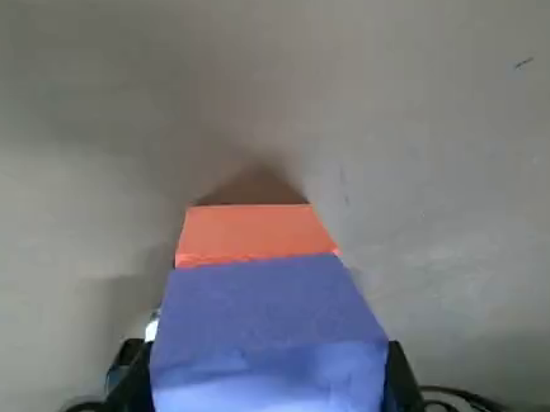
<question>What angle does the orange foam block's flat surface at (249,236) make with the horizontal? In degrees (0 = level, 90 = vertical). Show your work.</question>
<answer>Normal (right, down, forward): [0.01, -0.97, -0.26]
Up: [0.06, 0.25, -0.97]
Result: 89 deg</answer>
